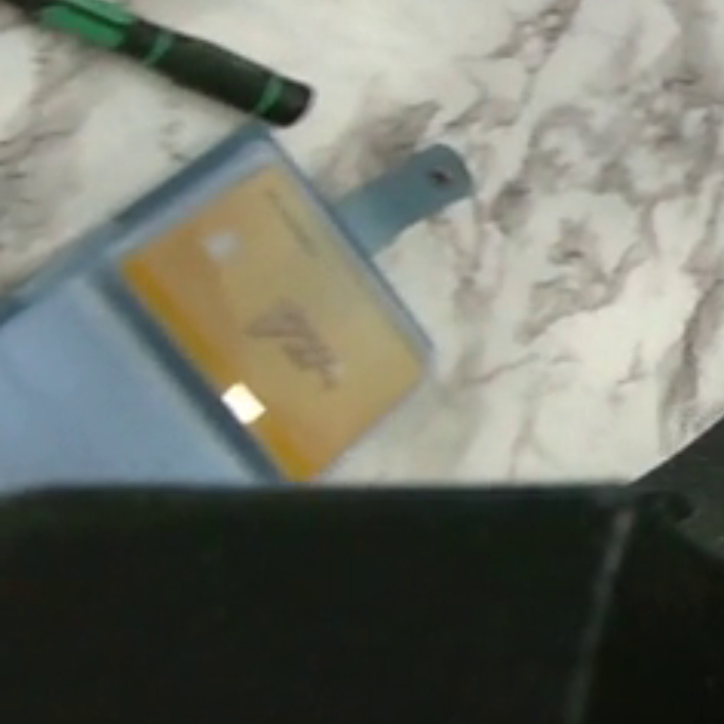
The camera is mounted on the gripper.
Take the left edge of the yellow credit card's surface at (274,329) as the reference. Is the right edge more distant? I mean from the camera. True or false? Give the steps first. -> Normal (right, down, forward): x=0.53, y=-0.07, z=-0.85
Result: True
